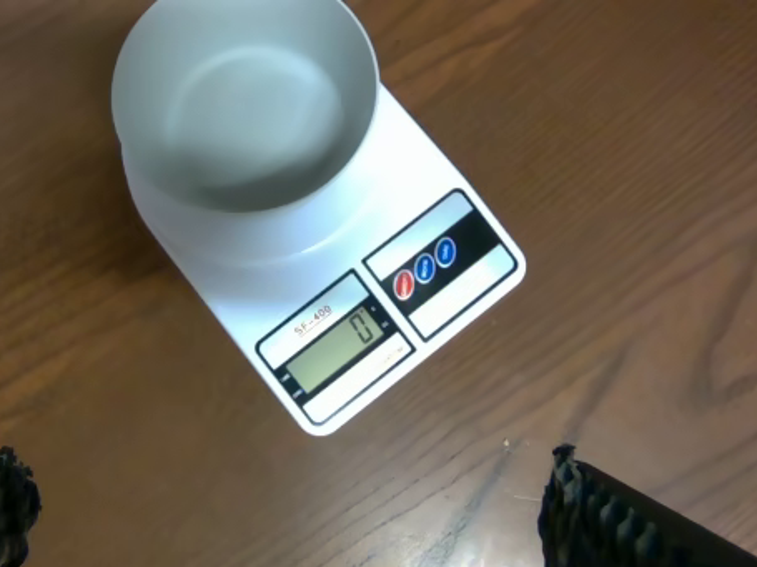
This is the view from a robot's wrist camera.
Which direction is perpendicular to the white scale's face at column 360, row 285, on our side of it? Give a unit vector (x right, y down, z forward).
(0.18, -0.09, -0.98)
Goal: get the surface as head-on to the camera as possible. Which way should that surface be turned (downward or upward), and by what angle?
turn it downward by 5°
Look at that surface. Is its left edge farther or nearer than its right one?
nearer
